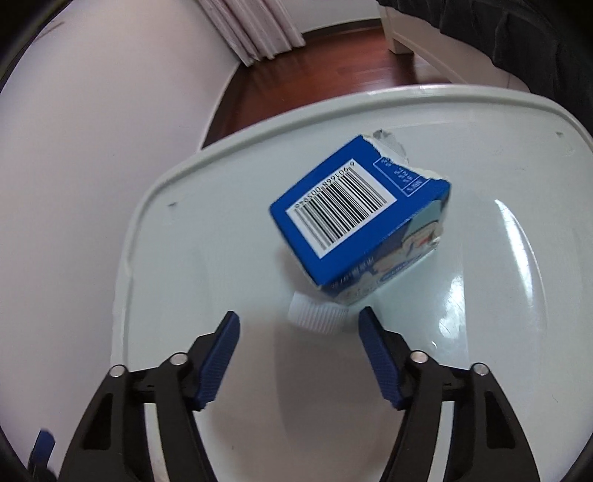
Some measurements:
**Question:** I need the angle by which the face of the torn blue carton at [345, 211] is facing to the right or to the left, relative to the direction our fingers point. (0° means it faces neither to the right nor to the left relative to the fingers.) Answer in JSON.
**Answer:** {"direction": "left", "degrees": 26}

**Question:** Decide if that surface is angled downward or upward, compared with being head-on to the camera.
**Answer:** Up.

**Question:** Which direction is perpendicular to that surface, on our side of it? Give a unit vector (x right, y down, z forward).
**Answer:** (-0.38, -0.35, -0.86)

